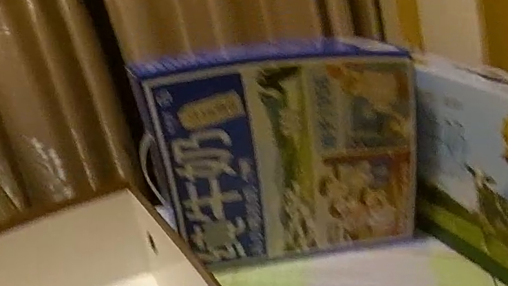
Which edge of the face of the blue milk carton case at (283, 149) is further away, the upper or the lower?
lower

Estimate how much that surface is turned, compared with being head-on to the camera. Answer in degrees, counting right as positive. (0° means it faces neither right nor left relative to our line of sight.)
20

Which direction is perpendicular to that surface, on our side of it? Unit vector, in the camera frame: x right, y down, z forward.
x=0.28, y=0.29, z=-0.92

